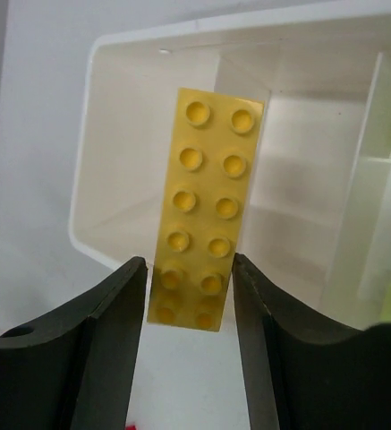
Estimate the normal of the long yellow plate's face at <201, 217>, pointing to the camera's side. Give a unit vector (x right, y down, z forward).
[0.01, 0.20, -0.98]

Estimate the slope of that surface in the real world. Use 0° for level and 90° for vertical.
43°

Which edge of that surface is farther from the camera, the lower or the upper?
The lower edge

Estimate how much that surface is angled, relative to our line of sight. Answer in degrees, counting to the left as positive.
-1

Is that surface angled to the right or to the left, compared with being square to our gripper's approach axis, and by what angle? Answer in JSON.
{"direction": "right", "degrees": 2}

